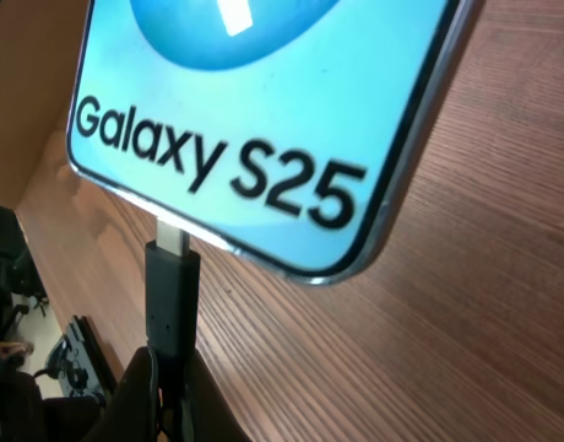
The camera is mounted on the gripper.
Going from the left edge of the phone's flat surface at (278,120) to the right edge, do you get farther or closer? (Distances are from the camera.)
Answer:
Closer.
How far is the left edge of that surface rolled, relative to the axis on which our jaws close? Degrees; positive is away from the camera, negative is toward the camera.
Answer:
42
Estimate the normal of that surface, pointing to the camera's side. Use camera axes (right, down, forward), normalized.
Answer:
[-0.45, 0.01, -0.89]
